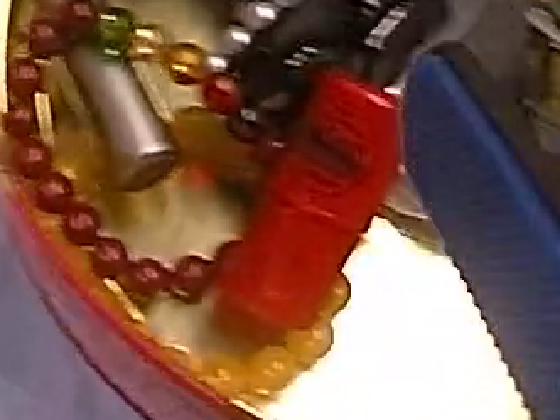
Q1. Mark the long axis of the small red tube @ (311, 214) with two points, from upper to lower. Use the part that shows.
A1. (369, 81) and (248, 343)

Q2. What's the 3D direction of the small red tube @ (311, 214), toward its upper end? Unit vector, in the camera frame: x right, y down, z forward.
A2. [0.38, -0.89, -0.24]

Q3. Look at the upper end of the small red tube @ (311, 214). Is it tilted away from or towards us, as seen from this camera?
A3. Towards

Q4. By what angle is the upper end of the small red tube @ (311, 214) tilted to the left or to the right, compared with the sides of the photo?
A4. Right by 25 degrees

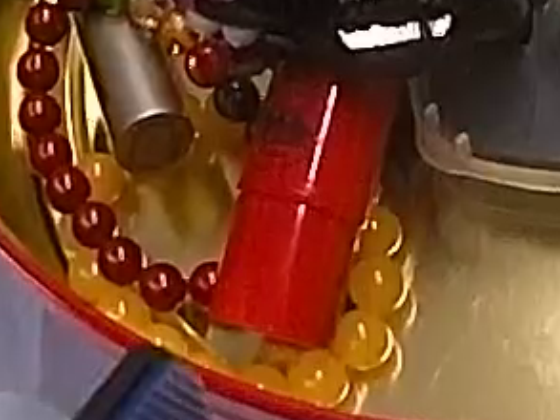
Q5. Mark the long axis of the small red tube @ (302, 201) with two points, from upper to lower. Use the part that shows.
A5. (339, 63) and (268, 339)

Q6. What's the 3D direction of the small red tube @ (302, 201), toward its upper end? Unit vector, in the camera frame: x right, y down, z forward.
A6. [0.26, -0.96, 0.07]

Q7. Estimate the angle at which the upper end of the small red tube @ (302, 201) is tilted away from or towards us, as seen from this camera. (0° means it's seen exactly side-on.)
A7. Away by 5 degrees

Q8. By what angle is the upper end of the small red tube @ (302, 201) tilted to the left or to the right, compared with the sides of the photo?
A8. Right by 14 degrees

